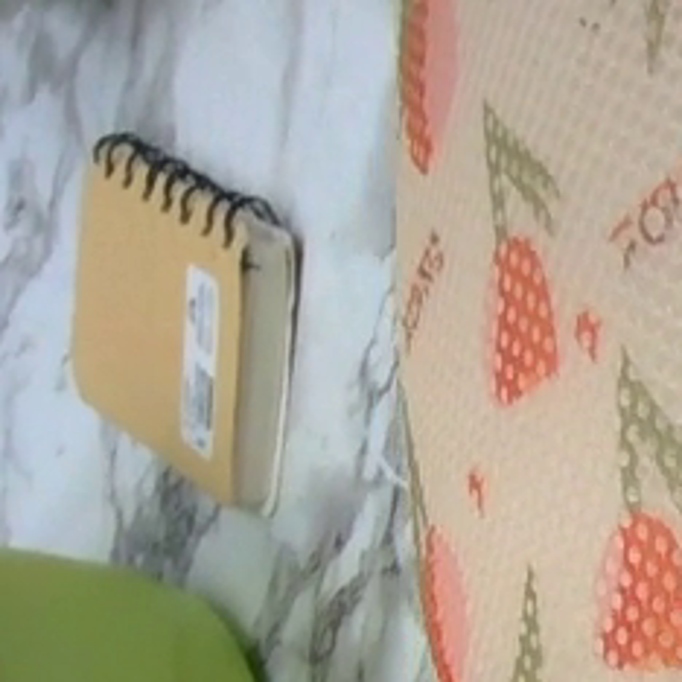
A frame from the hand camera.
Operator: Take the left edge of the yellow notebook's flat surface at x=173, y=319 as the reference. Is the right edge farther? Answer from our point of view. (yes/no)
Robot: No
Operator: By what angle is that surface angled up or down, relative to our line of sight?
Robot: 2° up
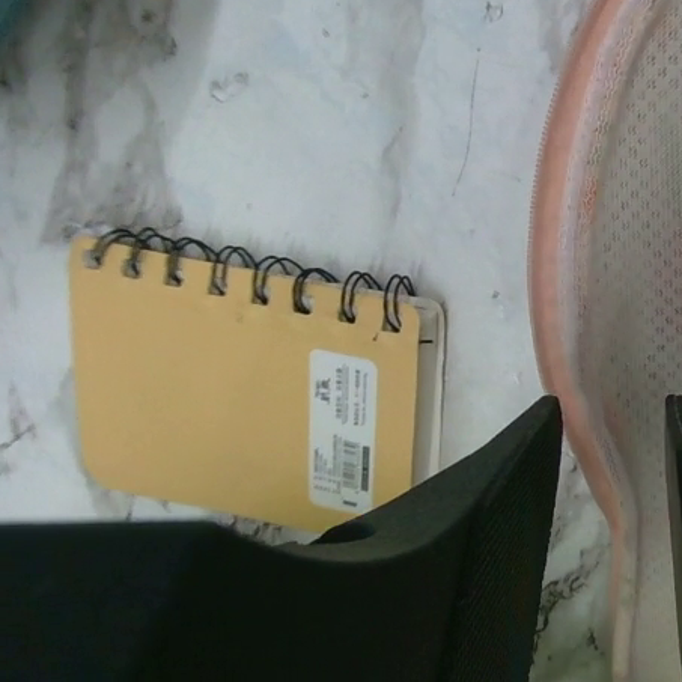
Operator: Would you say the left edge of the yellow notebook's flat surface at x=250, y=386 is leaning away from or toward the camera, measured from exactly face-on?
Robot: Away from the camera
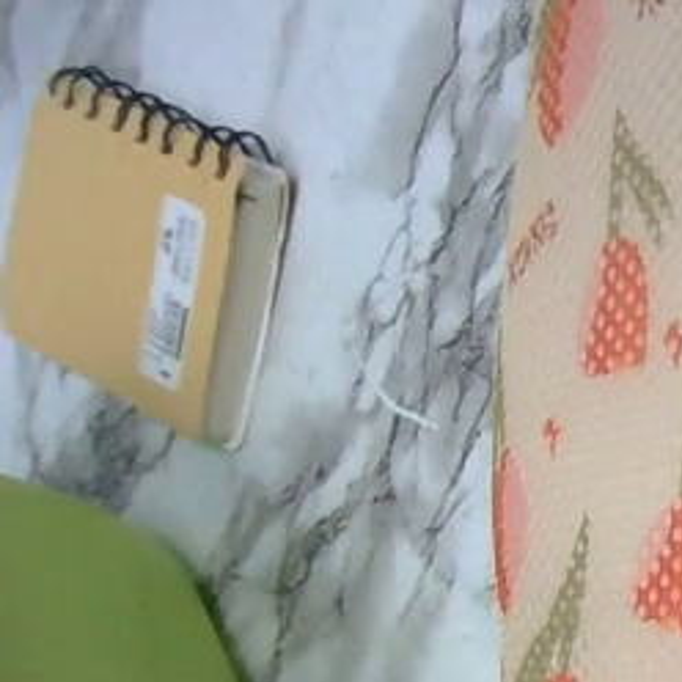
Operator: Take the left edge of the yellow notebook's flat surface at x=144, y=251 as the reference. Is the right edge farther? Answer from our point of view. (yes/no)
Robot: No
